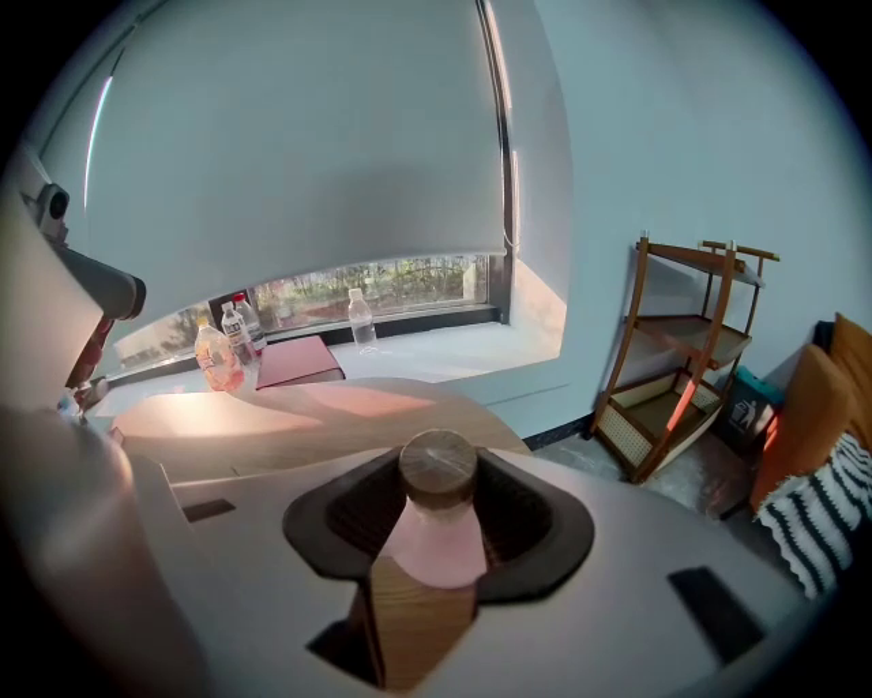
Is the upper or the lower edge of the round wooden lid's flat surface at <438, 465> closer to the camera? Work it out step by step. Normal (right, down, forward): x=-0.05, y=-0.76, z=-0.65
Result: lower
